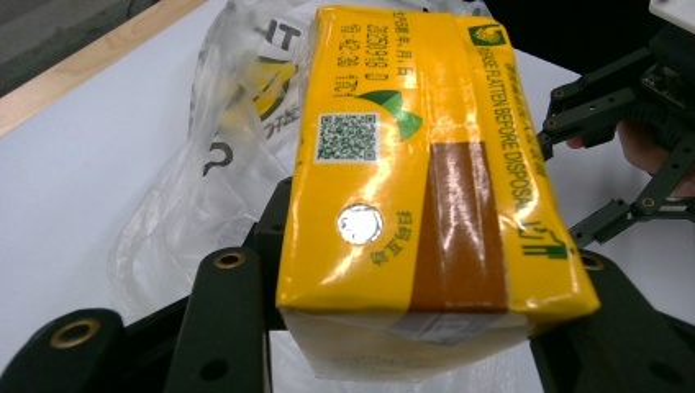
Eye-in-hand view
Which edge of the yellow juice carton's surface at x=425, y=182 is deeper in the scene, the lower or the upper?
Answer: upper
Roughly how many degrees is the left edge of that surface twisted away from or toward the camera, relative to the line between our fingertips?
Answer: 0°
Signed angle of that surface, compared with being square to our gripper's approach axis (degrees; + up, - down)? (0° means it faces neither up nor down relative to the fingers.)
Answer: 46
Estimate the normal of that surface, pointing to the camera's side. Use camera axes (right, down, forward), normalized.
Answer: (0.01, -0.47, -0.88)
